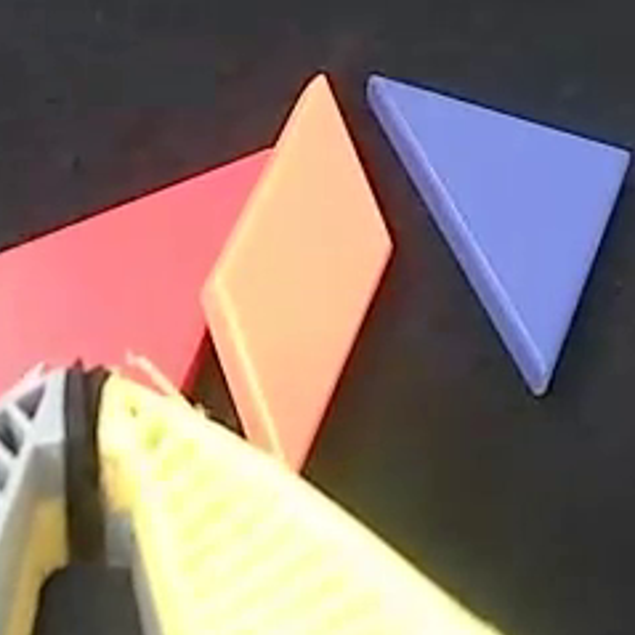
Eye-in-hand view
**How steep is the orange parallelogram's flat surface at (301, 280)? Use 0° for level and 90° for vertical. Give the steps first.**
Normal (right, down, forward): x=0.60, y=-0.34, z=-0.72
Up: x=0.03, y=-0.46, z=-0.89
Result: 36 degrees

